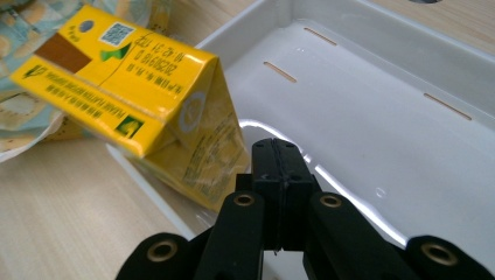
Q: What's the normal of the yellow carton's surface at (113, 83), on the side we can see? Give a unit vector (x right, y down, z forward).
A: [-0.10, -0.38, -0.92]
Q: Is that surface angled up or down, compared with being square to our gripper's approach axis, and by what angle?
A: Up by 40°.
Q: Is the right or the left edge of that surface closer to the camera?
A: Right.
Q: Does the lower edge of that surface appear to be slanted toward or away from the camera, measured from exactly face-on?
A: Toward.
